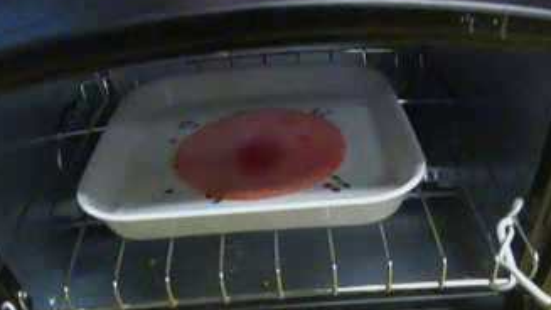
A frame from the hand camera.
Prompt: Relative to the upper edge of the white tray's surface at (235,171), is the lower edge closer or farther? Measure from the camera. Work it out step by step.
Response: Normal (right, down, forward): (-0.07, -0.80, -0.60)
Result: closer

